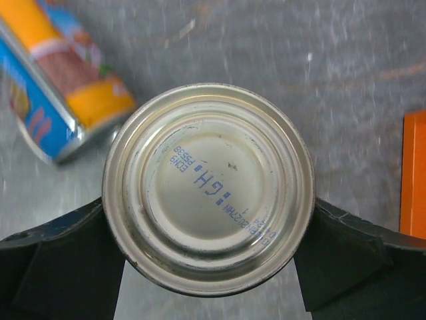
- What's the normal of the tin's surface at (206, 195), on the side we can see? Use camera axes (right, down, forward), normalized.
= (0.04, -0.16, -0.99)
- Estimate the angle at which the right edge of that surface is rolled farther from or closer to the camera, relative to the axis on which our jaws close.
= 2° farther
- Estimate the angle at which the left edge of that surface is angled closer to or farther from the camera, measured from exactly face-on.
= 1° closer
